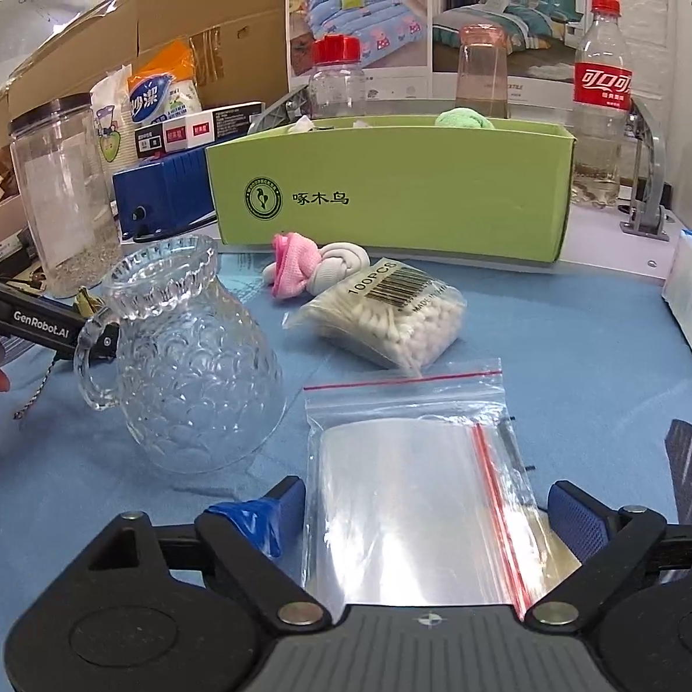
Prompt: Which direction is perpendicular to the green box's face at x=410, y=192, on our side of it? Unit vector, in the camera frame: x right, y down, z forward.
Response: x=-0.37, y=0.55, z=-0.75

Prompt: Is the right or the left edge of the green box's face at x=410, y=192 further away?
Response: left

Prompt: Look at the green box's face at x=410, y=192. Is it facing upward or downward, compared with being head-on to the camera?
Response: down

